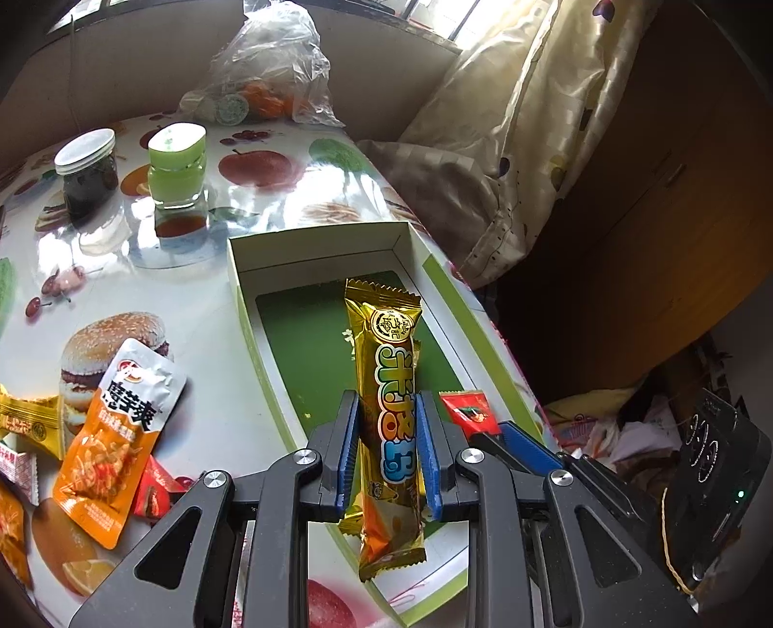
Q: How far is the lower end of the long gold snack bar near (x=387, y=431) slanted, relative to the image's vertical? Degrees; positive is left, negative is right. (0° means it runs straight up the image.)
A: -2
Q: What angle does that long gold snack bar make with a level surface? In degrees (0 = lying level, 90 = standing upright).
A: 19°.
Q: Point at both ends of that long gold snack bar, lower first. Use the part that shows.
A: (x=392, y=580) and (x=382, y=278)
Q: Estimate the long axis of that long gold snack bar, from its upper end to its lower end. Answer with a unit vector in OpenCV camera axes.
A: (0.04, 0.97, -0.23)
